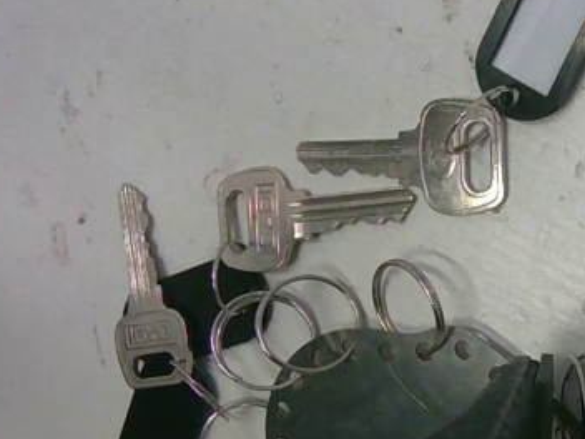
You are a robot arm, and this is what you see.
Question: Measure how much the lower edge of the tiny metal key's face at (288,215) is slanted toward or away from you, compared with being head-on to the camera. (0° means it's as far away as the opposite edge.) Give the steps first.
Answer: Normal (right, down, forward): x=-0.64, y=0.02, z=-0.77
Result: 1° away.

